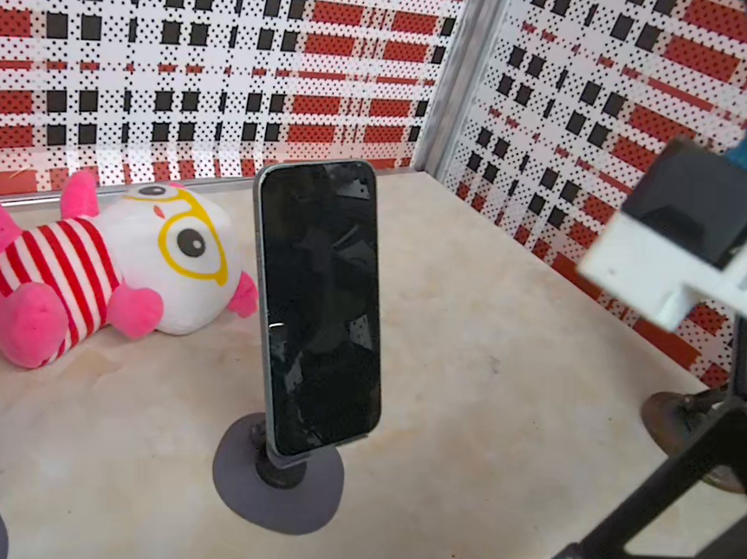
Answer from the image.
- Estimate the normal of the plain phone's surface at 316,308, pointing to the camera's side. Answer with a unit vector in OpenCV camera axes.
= x=0.58, y=0.13, z=-0.80
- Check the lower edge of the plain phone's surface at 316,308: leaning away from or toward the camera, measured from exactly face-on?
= away
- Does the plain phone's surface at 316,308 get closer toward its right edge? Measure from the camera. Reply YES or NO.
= NO
